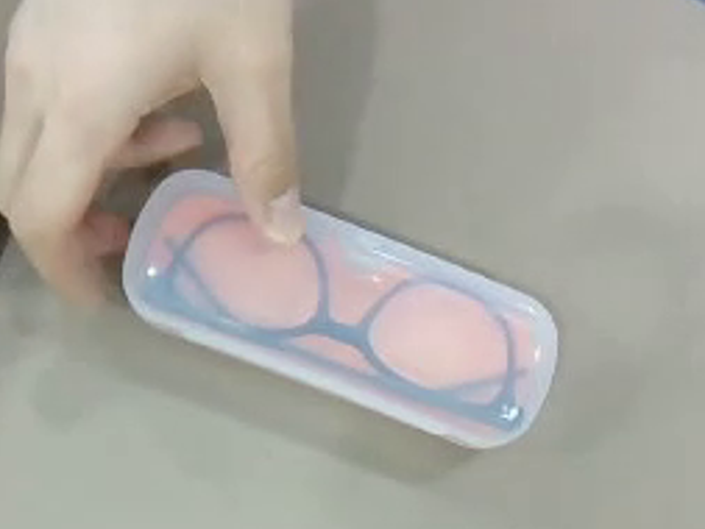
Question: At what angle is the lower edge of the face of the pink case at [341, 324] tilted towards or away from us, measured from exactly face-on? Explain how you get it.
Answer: Normal (right, down, forward): (0.17, -0.24, -0.95)
Result: Towards by 11 deg

